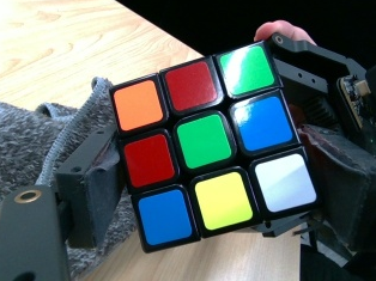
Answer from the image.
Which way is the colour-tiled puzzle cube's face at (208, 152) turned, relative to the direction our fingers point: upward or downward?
up
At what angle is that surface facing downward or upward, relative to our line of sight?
up by 7°
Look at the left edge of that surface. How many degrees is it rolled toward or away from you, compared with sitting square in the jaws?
away by 5°
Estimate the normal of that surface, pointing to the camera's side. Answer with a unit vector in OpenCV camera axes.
[-0.08, -0.16, -0.98]
